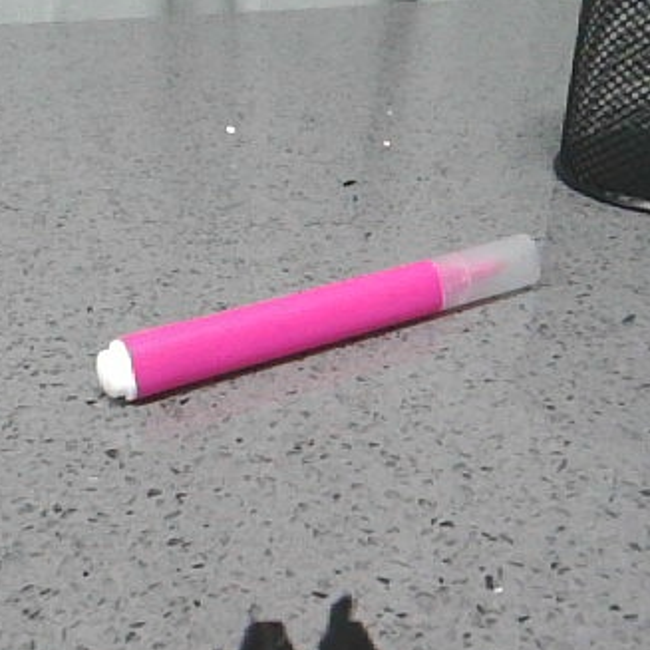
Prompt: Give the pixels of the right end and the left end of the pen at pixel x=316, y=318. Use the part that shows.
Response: x=539, y=259 and x=97, y=375

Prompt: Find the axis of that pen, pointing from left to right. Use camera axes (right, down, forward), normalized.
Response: (0.86, -0.23, 0.46)

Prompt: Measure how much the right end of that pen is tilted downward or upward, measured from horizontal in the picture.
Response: upward by 15°

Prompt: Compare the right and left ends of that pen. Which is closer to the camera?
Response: the left end

